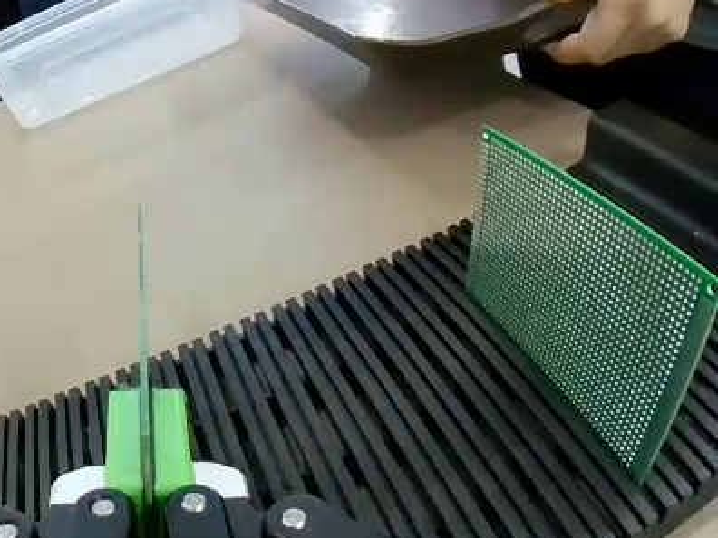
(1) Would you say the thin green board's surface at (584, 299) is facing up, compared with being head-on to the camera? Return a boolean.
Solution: false
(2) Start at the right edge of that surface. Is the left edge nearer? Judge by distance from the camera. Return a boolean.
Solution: false
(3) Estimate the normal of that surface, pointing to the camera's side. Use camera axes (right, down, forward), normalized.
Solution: [-0.91, 0.19, -0.37]
